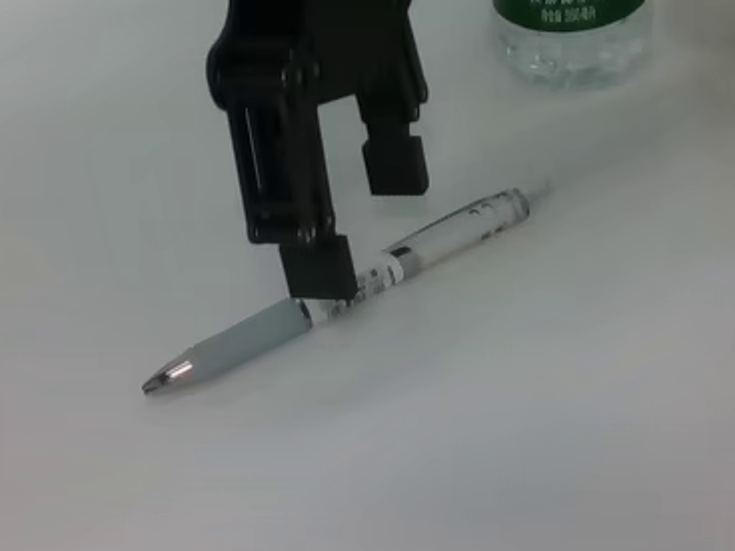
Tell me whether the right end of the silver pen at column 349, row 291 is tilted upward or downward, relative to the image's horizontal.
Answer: Upward.
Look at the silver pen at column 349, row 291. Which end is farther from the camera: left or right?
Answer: The right end.
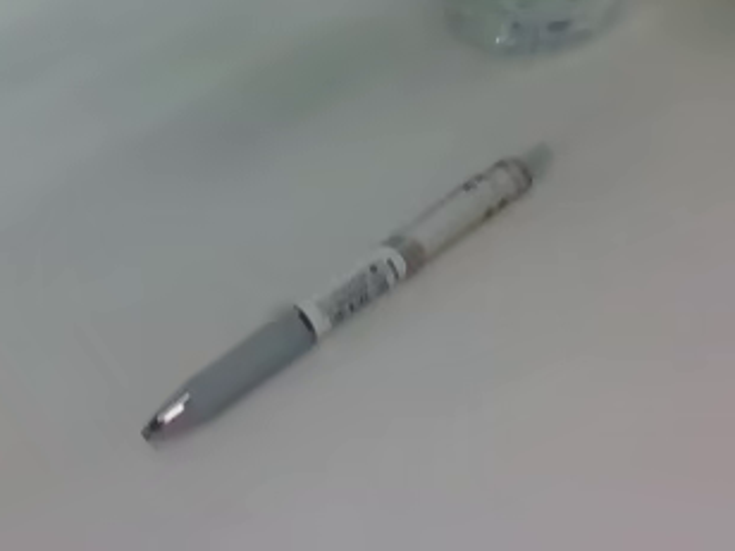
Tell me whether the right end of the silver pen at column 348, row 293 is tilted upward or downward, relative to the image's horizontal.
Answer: Upward.
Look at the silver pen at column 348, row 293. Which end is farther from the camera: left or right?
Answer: The right end.
